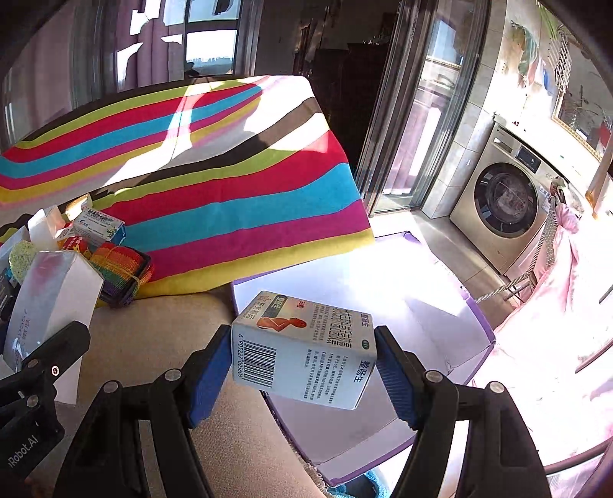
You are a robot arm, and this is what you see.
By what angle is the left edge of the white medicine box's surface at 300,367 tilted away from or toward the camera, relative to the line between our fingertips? Away by 10°
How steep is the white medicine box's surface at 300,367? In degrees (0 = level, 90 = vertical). 56°
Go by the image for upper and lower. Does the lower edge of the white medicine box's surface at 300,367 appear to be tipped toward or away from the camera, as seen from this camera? Away
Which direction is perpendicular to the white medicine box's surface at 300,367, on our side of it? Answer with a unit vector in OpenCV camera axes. x=-0.15, y=0.14, z=-0.98
